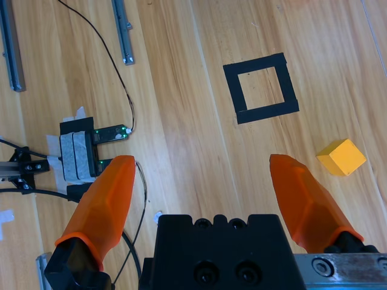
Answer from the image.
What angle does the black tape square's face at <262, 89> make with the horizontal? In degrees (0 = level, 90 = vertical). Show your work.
Normal (right, down, forward): x=-0.02, y=-0.12, z=-0.99
Up: x=-0.02, y=-0.12, z=-0.99
Result: 0 degrees
